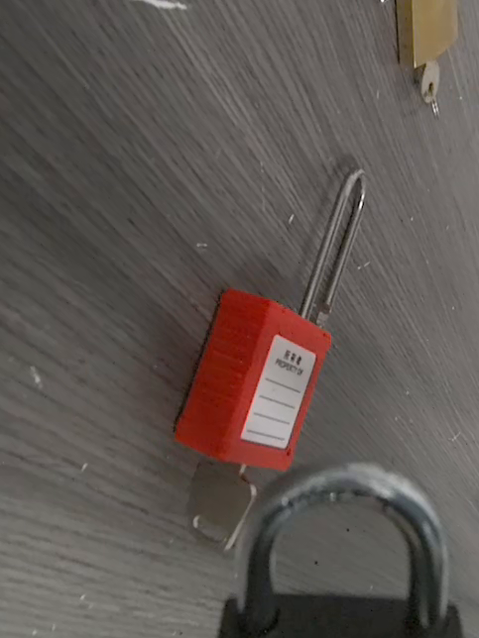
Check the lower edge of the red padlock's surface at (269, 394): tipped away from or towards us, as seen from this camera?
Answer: Away
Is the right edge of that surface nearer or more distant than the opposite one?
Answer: More distant
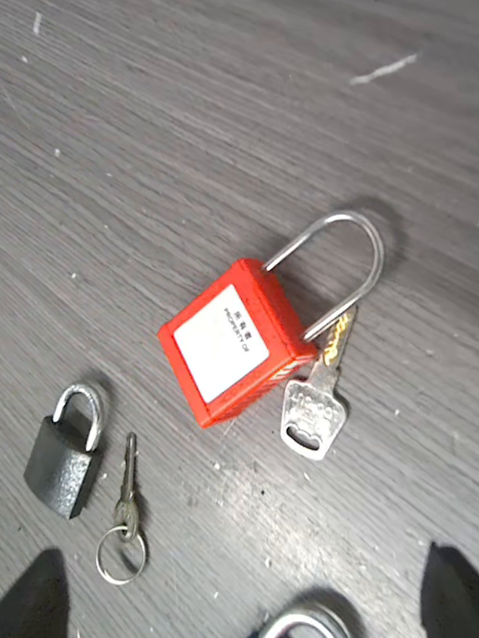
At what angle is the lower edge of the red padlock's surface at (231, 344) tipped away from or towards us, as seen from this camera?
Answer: Away by 2°
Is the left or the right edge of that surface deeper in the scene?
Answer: Left
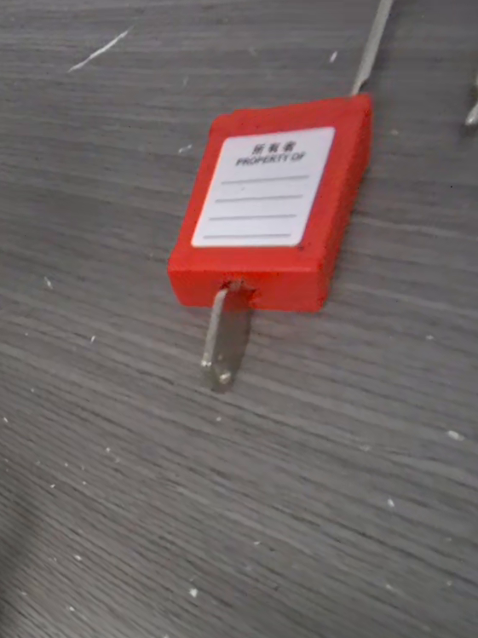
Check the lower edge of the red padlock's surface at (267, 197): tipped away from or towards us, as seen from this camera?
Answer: Towards
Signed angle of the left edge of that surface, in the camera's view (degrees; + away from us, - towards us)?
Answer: 12
